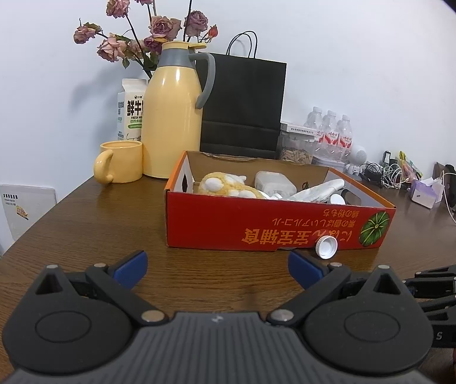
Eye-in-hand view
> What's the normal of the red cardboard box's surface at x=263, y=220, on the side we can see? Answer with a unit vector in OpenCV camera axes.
x=0.09, y=0.42, z=-0.91
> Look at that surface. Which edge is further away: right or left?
the right edge
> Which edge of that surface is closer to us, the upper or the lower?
the upper edge
